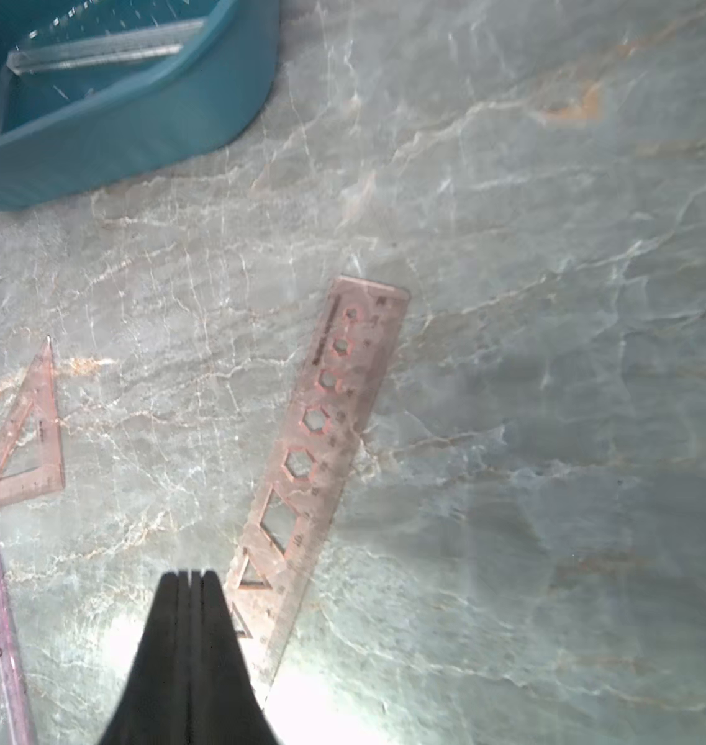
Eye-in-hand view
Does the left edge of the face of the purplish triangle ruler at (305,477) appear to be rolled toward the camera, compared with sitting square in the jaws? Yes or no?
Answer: No.
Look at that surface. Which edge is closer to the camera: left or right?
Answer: Right.
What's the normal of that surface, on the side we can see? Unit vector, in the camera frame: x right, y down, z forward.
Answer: (-0.10, -0.17, -0.98)
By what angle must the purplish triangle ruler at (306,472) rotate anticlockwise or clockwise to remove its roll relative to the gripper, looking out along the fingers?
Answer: Turn it anticlockwise by 23°.
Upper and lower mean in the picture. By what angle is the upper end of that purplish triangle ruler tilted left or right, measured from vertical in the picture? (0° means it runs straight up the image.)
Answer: Right by 20°.
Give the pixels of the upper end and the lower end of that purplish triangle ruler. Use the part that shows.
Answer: (375,282) and (231,680)
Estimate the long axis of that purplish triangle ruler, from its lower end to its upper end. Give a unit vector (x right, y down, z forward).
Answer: (0.34, -0.93, 0.13)
